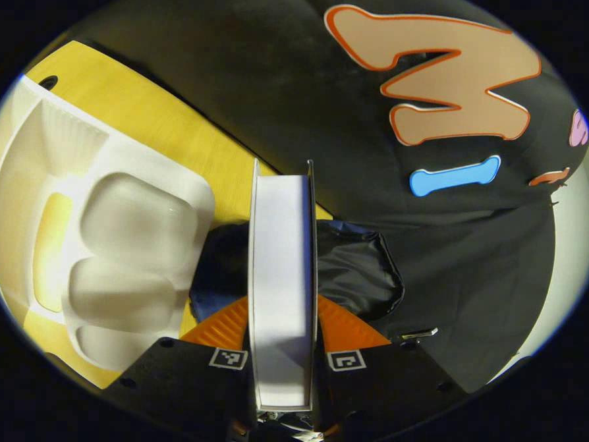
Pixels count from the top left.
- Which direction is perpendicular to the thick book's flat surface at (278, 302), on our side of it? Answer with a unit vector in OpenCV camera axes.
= [0.00, -0.28, -0.96]
